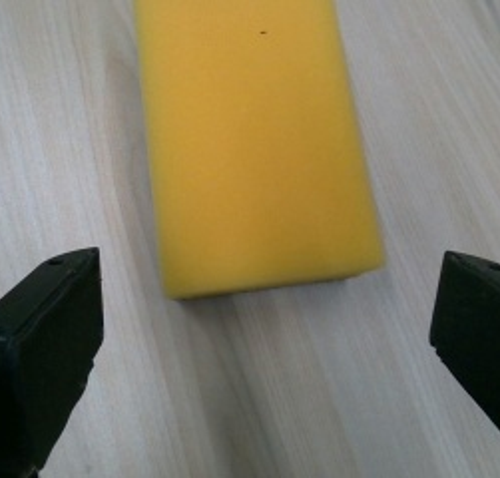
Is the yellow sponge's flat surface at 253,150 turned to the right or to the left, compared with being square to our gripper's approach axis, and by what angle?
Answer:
2 degrees right
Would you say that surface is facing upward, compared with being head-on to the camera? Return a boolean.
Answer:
true
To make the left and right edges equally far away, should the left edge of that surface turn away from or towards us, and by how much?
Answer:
turn it 6 degrees away from us
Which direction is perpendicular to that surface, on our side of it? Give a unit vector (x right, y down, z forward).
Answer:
[0.09, -0.17, -0.98]
